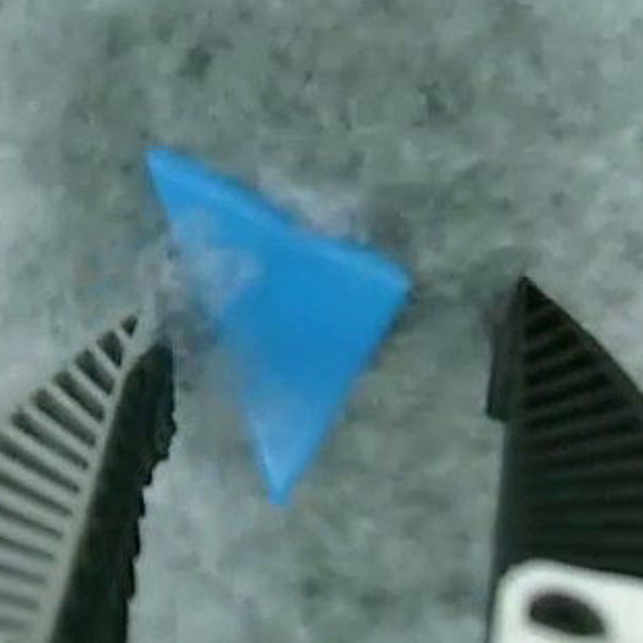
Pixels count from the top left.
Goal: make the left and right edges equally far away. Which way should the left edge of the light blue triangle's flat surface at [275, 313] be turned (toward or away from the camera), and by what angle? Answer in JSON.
{"turn": "toward", "degrees": 4}
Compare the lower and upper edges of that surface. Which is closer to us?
Upper
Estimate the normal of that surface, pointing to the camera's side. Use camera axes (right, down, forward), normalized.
(-0.03, 0.35, -0.94)
